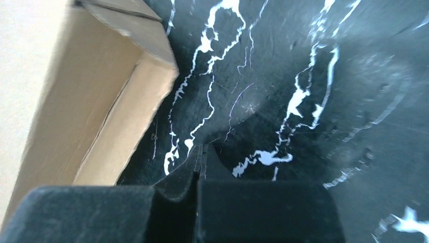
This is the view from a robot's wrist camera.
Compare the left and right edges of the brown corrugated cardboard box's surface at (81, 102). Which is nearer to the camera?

the left edge

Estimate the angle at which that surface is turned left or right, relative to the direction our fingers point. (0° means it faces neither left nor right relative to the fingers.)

43° right

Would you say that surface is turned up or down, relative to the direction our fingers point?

down

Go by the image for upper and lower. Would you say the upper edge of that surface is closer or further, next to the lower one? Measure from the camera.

closer

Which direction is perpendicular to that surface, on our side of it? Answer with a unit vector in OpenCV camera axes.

x=0.66, y=0.70, z=-0.26

